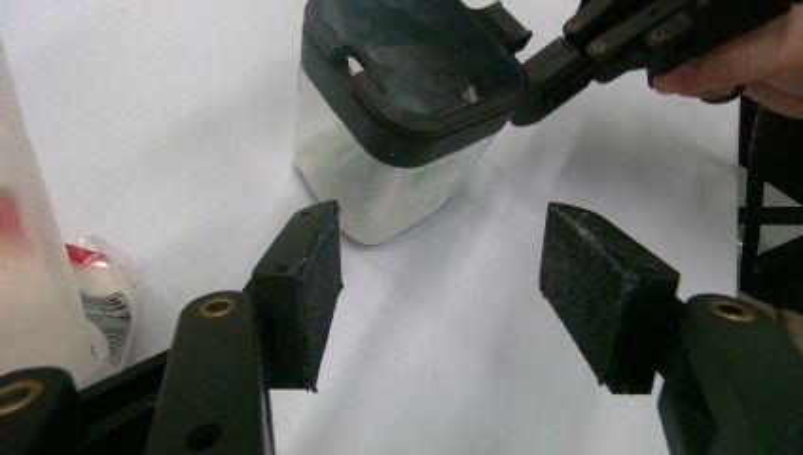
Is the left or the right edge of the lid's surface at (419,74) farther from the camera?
The right edge.
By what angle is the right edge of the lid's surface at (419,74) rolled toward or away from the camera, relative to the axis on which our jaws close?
15 degrees away from the camera.
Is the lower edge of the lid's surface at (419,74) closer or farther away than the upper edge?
Closer.
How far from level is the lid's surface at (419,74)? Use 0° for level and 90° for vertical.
1 degree.
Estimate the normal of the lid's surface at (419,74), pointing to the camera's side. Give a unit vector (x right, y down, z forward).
[0.26, -0.48, -0.84]
